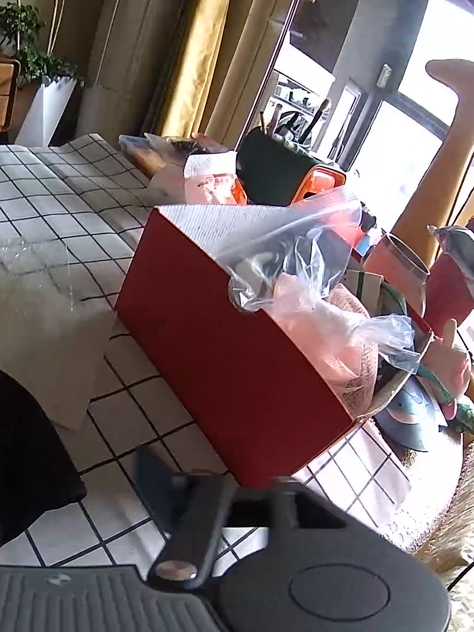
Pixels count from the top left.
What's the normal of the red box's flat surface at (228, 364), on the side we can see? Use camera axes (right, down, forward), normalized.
(-0.59, 0.16, -0.80)
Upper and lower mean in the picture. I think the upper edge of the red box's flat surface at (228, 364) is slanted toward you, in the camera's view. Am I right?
Yes
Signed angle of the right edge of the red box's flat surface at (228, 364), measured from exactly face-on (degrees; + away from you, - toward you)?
-39
